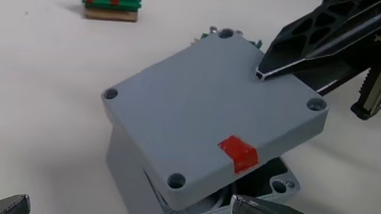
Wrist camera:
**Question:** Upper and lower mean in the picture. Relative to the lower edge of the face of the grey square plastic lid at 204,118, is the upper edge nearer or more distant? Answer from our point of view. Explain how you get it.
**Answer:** Normal (right, down, forward): [-0.06, -0.67, -0.74]
Result: More distant

